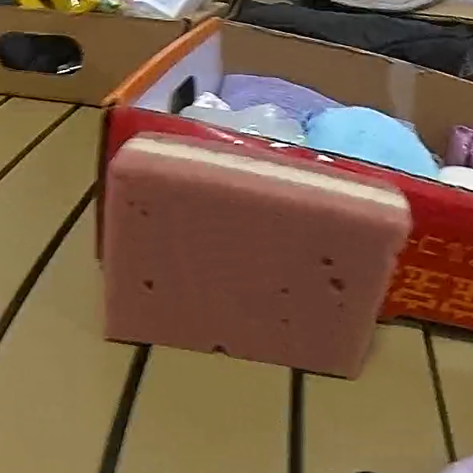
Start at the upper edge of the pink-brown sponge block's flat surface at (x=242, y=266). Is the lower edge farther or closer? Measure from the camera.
Farther
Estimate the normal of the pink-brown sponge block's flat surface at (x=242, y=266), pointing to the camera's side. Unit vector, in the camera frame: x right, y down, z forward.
x=-0.06, y=0.44, z=-0.90
